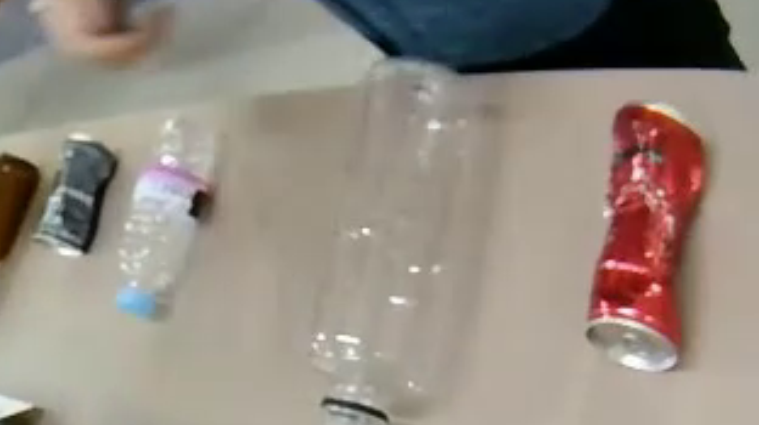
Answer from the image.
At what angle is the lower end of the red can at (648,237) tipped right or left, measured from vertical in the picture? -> 9 degrees left
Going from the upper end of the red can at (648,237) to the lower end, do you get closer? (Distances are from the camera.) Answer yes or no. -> Yes
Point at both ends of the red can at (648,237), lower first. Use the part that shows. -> (623,366) and (664,106)
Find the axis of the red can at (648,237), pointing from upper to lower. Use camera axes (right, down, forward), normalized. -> (-0.27, 0.88, -0.39)
